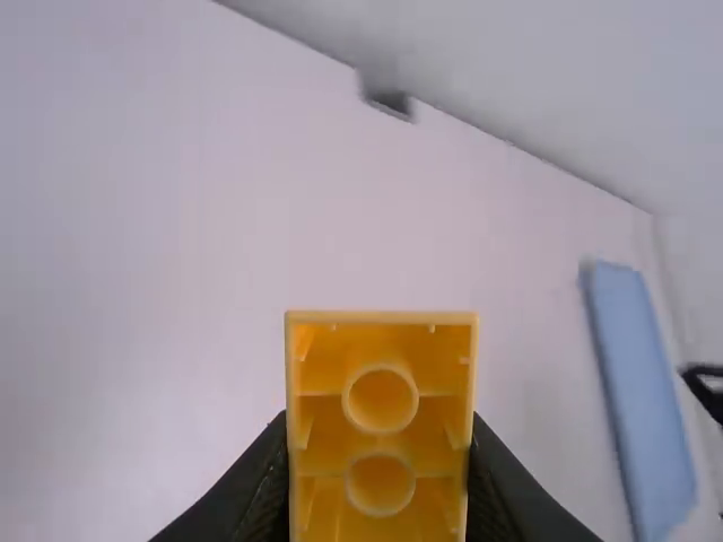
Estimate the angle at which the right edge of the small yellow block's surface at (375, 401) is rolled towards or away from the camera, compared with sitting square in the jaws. 1° towards the camera
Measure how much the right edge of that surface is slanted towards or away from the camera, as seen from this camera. 0°
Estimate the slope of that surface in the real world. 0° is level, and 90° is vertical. 47°
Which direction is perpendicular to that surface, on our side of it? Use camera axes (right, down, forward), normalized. (-0.04, 0.01, -1.00)
